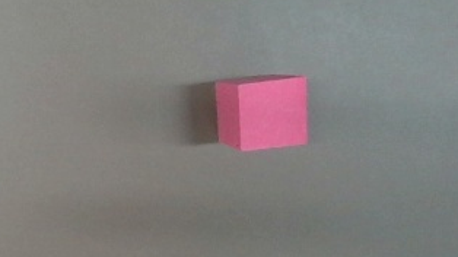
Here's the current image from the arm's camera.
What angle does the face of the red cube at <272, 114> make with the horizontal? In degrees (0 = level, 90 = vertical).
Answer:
2 deg.
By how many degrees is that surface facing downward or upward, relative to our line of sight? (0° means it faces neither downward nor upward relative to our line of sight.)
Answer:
Downward by 6 deg.
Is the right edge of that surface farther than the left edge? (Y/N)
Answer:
Y
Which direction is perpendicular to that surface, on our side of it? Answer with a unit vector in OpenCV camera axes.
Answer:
[0.31, 0.12, -0.94]
